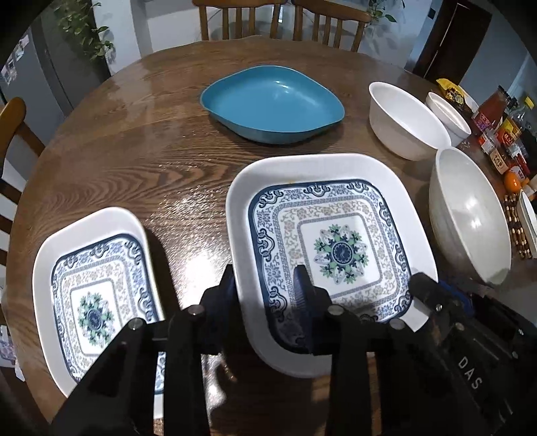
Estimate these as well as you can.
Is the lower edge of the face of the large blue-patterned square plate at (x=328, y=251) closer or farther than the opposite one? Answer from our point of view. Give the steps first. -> Normal (right, down, forward): [0.09, -0.41, -0.91]
Result: Closer
